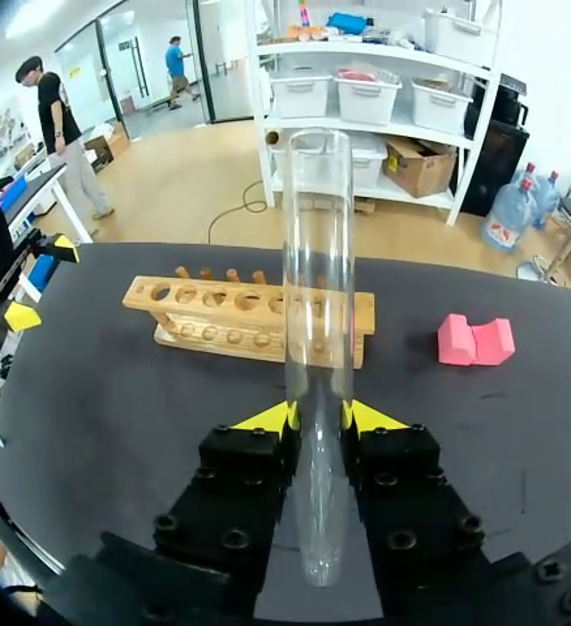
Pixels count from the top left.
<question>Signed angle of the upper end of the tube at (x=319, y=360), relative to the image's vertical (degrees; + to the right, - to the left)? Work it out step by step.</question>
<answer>Ends: upper (x=320, y=129); lower (x=323, y=586)
Result: 0</answer>
